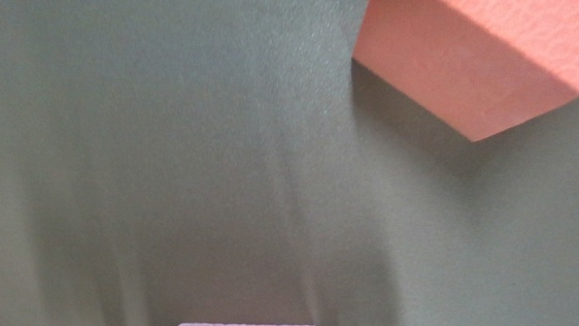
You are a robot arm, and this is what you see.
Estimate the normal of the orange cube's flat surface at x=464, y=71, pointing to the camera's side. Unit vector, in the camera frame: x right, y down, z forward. (-0.60, 0.80, -0.09)
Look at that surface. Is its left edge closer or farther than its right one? Farther.
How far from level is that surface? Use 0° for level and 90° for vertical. 89 deg.
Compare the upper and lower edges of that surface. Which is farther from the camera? Lower.
